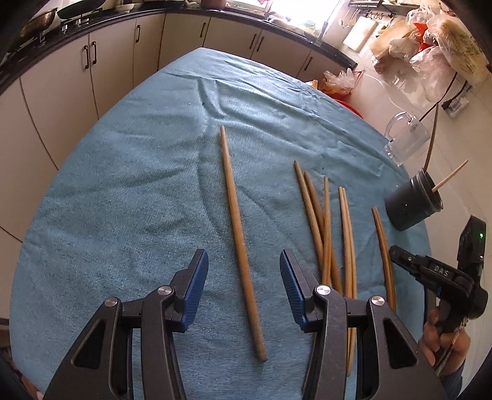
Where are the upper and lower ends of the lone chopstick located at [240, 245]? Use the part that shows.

[221, 126] and [262, 361]

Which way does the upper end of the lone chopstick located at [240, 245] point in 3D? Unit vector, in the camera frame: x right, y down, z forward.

[-0.17, -0.89, 0.43]

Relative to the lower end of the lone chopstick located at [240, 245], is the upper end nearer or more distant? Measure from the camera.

More distant.

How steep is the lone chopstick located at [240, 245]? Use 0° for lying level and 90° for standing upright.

1 degree.

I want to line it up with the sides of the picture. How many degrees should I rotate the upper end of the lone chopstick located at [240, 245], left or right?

Turn it right by 10 degrees.

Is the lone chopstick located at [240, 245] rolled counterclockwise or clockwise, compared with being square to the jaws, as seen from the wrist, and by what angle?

Counterclockwise by 13 degrees.

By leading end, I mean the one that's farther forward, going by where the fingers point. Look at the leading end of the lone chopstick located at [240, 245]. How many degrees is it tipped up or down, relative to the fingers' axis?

Up by 50 degrees.

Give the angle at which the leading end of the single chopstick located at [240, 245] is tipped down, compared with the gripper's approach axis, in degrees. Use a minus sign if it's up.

-50

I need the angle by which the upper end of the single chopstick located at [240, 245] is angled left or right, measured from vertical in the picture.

Left by 10 degrees.

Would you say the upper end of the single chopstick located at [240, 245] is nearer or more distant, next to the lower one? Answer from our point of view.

More distant.

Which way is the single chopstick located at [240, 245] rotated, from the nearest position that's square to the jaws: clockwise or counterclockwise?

Counterclockwise.

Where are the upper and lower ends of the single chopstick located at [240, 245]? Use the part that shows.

[221, 126] and [261, 361]

